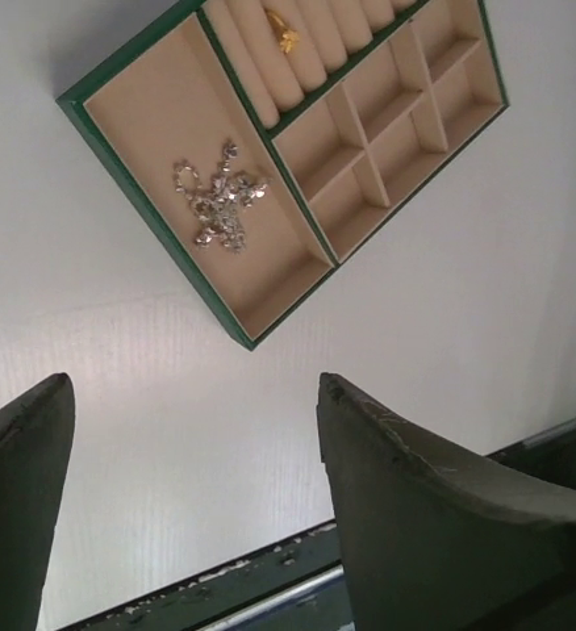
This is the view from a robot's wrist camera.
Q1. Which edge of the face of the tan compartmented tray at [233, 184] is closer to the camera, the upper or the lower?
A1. upper

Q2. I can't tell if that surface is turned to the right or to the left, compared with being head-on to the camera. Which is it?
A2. right

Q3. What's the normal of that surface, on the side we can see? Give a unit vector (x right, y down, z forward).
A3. x=0.56, y=0.33, z=-0.76

